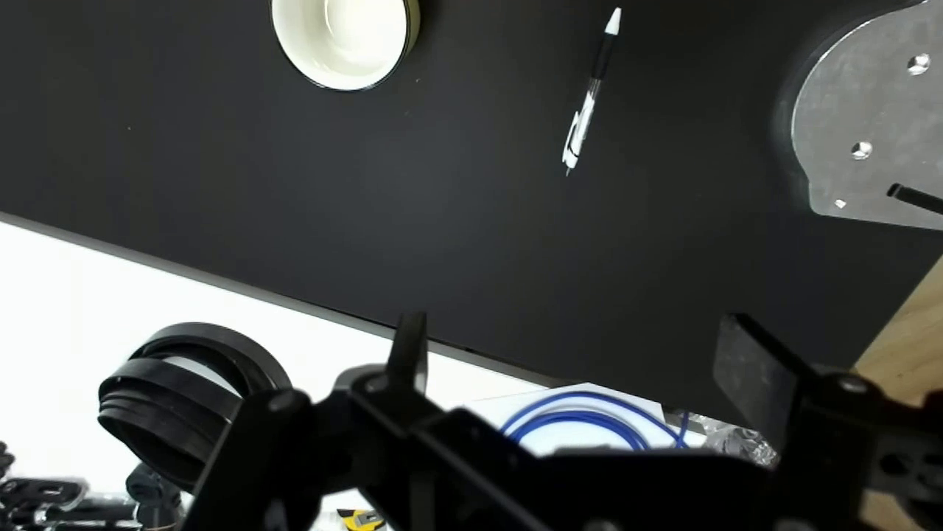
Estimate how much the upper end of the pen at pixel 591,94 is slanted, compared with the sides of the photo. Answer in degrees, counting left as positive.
-18
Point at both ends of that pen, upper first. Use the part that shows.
619,7 and 565,172
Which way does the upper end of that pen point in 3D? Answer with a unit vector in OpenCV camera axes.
[0.23, -0.86, -0.46]
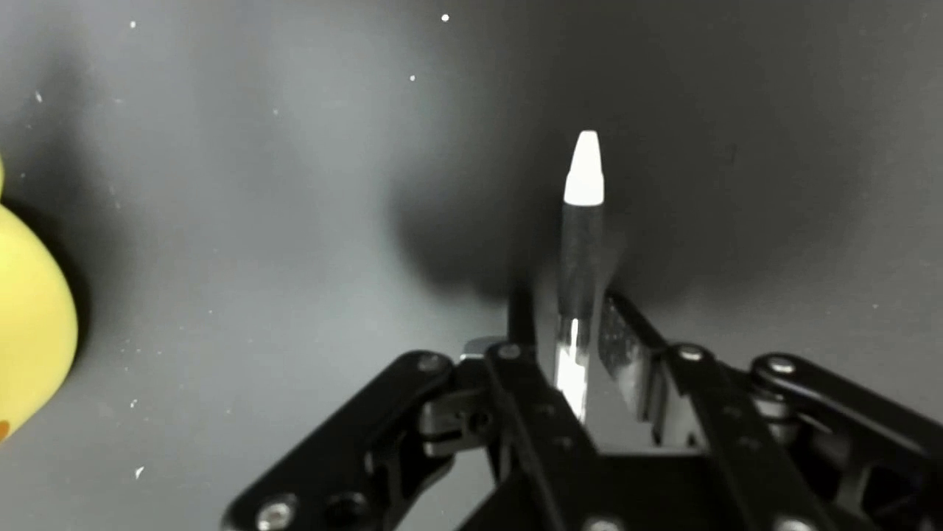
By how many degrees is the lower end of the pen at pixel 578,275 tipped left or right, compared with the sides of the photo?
left by 4 degrees
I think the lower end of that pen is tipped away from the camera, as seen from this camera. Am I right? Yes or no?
yes
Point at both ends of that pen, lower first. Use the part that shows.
567,419 and 589,130
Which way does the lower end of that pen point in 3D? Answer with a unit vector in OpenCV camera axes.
[0.00, 0.93, 0.37]
